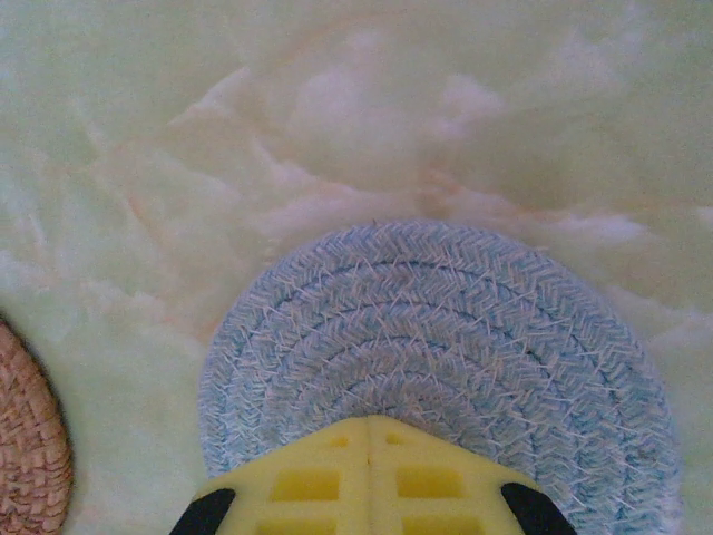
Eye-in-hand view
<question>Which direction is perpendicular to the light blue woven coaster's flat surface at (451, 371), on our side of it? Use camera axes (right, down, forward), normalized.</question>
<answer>(-0.23, 0.19, -0.96)</answer>
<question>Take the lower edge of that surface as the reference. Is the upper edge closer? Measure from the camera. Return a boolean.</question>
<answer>true</answer>
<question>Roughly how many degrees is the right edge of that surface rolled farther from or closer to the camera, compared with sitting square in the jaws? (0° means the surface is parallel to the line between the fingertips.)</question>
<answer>12 deg closer</answer>
